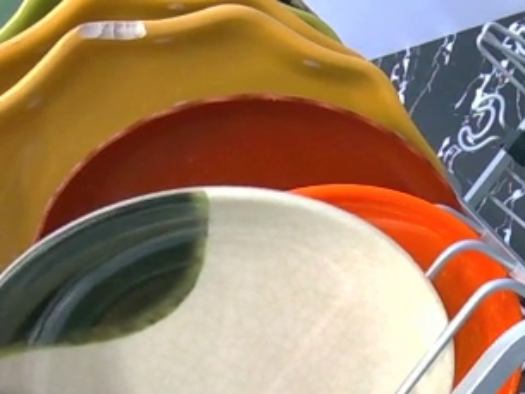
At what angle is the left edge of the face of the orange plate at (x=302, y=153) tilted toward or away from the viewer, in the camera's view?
toward by 6 degrees
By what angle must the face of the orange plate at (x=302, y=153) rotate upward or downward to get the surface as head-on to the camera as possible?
turn it up by 16 degrees
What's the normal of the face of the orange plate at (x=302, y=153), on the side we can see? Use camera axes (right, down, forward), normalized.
(0.06, 0.33, -0.94)
